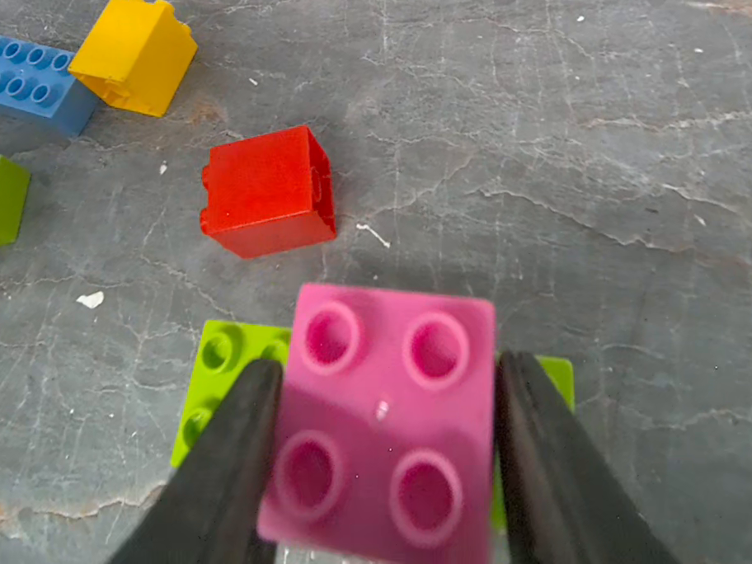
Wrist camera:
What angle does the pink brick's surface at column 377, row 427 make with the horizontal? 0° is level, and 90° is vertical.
5°
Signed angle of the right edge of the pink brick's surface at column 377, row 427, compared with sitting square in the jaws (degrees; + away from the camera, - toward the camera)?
-11
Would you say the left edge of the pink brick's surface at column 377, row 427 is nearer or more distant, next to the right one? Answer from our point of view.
more distant
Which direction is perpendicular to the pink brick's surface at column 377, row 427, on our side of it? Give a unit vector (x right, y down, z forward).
x=-0.22, y=-0.13, z=-0.97
